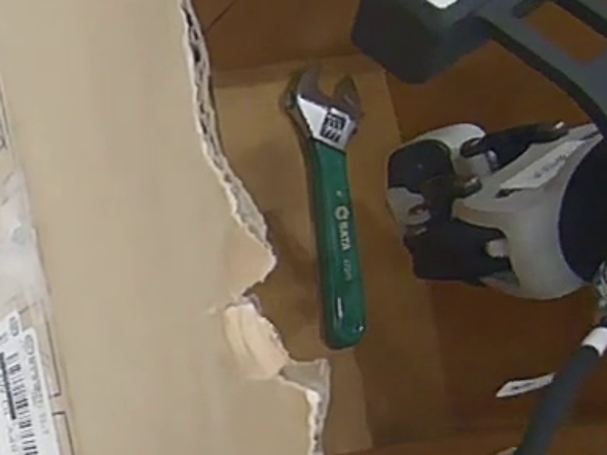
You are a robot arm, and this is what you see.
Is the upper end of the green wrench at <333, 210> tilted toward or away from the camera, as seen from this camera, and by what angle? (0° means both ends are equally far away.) 0 deg.
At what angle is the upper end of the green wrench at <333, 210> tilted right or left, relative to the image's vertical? 6 deg left.
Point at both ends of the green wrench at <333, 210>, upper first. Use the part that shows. <316, 65> and <346, 347>
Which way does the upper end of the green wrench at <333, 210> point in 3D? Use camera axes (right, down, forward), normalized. (-0.16, -0.99, -0.01)
